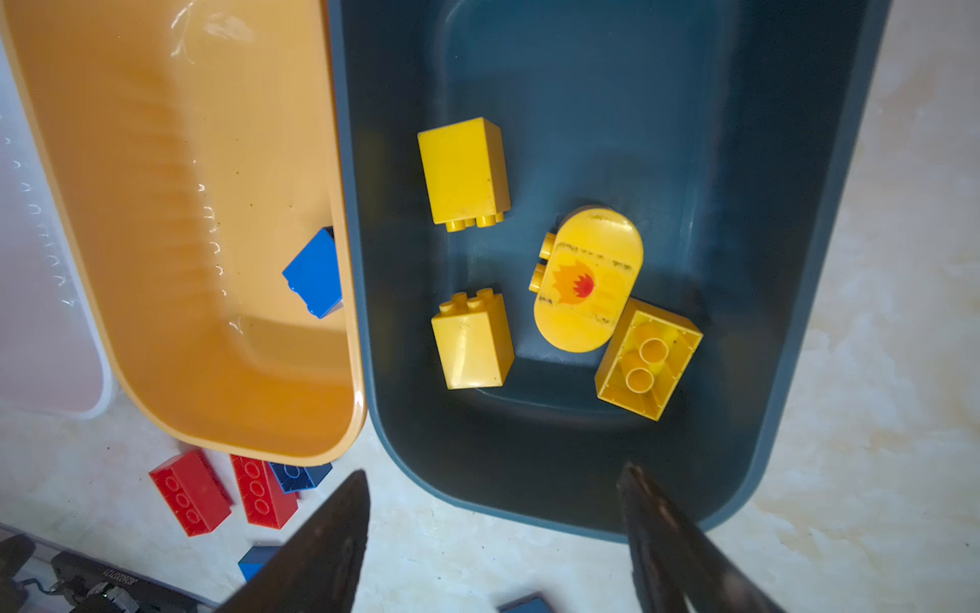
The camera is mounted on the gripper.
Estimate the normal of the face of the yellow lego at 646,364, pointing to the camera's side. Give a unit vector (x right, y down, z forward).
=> x=-0.27, y=0.28, z=-0.92
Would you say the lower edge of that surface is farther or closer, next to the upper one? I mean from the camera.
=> farther
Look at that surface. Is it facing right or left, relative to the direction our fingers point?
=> left
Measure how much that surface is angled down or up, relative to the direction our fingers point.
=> up by 12°
